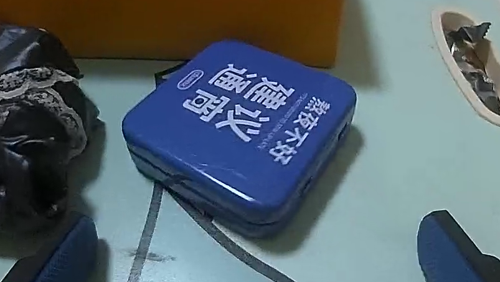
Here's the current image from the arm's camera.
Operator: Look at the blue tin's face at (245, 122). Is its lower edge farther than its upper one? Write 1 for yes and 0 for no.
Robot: 0
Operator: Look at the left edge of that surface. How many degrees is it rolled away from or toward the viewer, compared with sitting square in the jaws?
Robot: 0 degrees
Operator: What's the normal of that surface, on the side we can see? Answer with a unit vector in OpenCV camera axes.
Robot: (-0.01, -0.62, -0.78)
